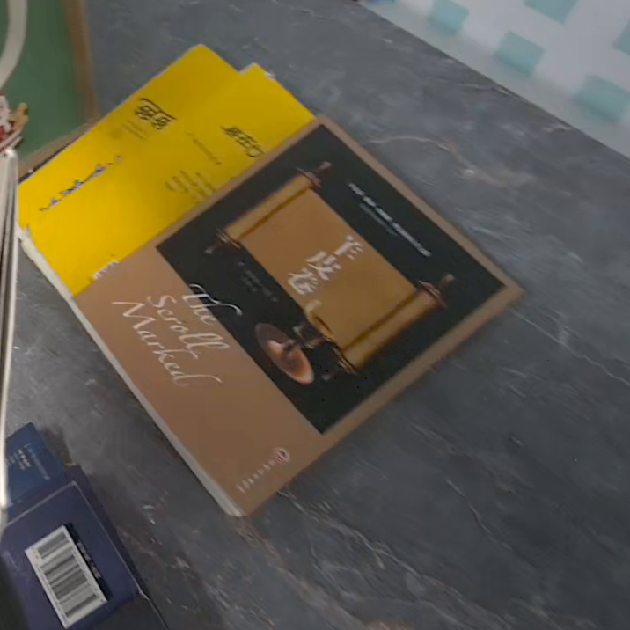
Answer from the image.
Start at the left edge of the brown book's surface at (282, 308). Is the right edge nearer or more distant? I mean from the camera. more distant
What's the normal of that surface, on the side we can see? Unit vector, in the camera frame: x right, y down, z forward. (0.35, -0.33, -0.87)
